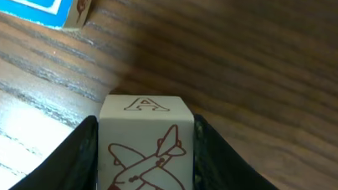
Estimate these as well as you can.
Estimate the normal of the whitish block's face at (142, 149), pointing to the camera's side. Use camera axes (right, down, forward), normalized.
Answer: [0.11, 0.19, -0.98]
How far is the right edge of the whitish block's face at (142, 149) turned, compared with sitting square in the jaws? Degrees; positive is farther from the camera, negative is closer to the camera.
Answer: 0
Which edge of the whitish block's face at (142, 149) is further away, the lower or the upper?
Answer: the lower edge
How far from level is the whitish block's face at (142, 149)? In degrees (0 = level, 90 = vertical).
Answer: 2°
